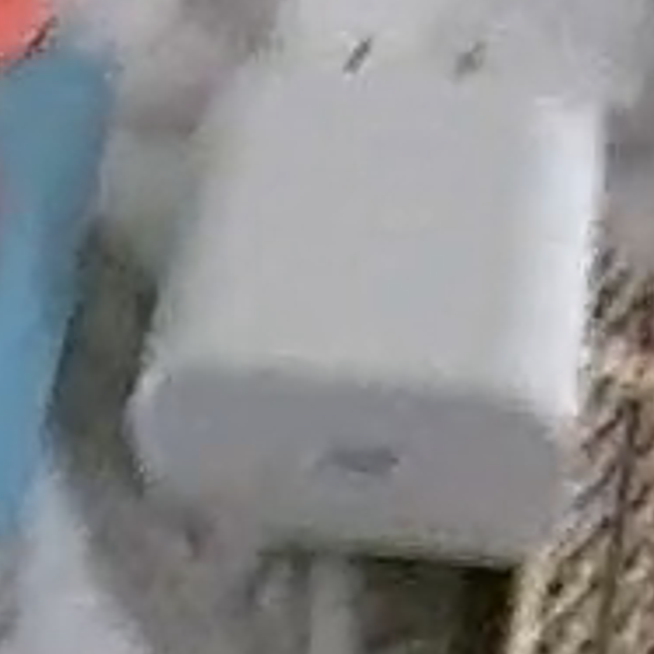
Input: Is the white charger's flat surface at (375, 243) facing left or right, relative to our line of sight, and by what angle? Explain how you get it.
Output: Normal (right, down, forward): [-0.05, -0.64, -0.77]
Result: 3° left
